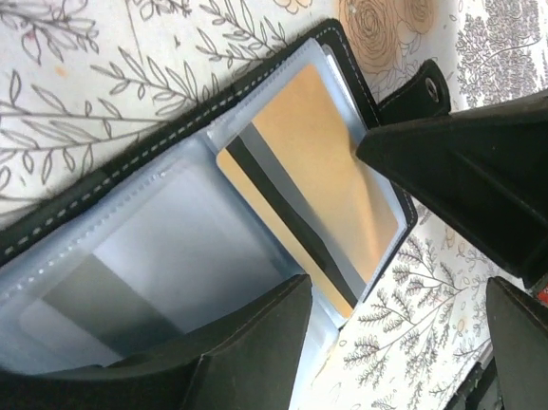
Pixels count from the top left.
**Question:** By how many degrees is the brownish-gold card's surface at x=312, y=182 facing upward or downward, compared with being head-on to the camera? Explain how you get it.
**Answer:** Normal (right, down, forward): (0.65, 0.00, -0.76)
Result: up by 2 degrees

